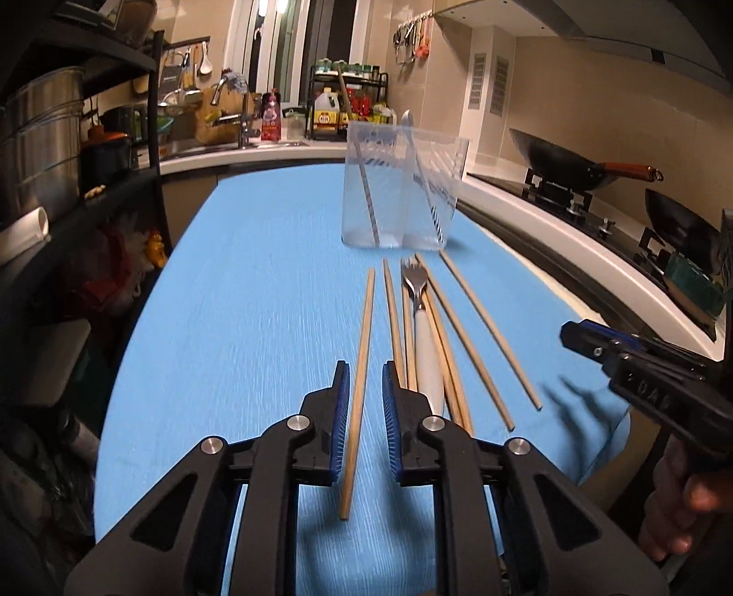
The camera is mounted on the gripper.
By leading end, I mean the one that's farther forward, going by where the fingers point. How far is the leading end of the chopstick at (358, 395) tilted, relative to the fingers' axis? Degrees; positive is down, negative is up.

-20

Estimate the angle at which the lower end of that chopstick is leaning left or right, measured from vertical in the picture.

6° left

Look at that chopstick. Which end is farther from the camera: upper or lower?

upper

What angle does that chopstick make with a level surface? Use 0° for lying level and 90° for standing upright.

0°

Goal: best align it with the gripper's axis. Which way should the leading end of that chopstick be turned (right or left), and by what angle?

turn it 5° left

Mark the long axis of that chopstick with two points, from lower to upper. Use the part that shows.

(345, 520) and (372, 268)

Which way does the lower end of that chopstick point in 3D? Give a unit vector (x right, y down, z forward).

(-0.07, 0.57, -0.82)

